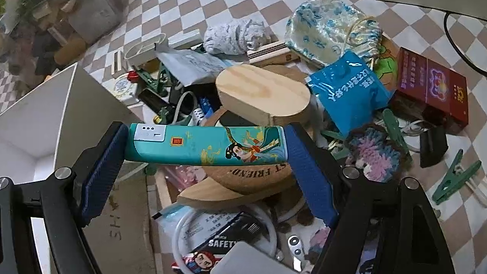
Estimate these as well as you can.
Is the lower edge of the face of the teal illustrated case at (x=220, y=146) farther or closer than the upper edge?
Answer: Closer.
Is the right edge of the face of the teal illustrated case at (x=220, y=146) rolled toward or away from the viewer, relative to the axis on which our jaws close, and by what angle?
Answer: 0 deg.
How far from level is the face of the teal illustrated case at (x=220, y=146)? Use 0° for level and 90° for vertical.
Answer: 23 deg.
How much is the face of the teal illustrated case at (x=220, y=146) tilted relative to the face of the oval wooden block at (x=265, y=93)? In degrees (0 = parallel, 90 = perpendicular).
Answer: 20 deg.
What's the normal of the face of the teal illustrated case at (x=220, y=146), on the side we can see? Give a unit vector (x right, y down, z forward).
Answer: (0.13, -0.40, -0.91)
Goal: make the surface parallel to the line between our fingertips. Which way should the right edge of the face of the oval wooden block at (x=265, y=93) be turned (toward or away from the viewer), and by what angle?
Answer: Turn it 15 deg away from the viewer.
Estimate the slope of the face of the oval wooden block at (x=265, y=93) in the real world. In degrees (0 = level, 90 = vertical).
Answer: 18 deg.
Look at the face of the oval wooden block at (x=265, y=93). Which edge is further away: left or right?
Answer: The left edge.
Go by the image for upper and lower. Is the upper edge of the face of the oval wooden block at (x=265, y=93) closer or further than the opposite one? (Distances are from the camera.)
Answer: Further.
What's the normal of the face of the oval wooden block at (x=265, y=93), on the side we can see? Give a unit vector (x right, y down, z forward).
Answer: (-0.15, -0.58, -0.80)
